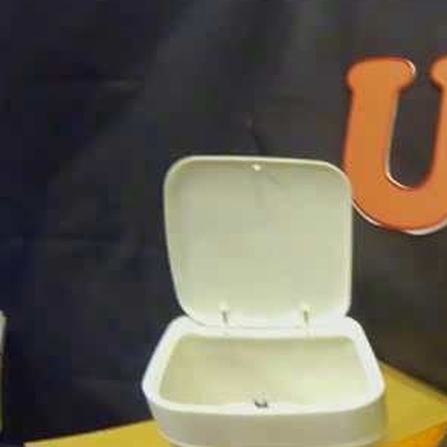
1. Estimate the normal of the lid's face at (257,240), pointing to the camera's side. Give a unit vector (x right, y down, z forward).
x=-0.12, y=0.29, z=-0.95
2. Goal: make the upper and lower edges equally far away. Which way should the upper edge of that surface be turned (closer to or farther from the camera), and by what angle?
turn it 19° farther from the camera
